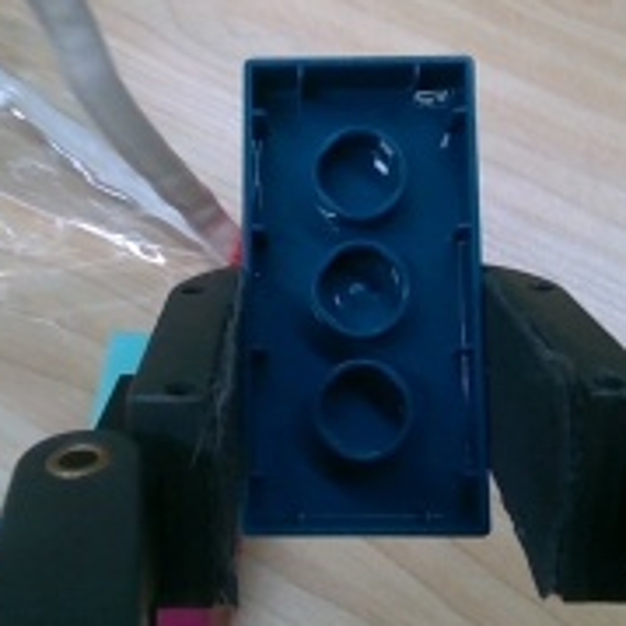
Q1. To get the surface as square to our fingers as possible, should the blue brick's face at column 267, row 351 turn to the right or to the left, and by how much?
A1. turn it 2 degrees right

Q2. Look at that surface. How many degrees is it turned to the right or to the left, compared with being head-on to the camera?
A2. 4 degrees left

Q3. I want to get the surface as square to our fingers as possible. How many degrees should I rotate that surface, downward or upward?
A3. turn it 28 degrees down

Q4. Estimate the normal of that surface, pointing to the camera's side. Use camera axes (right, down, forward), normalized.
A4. (0.00, -0.14, -0.99)

